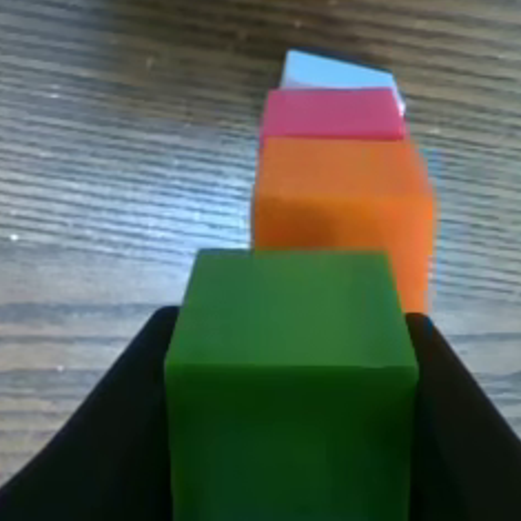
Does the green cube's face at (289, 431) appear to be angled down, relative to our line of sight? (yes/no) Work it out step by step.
Normal (right, down, forward): (-0.02, 0.41, -0.91)
Result: Yes.
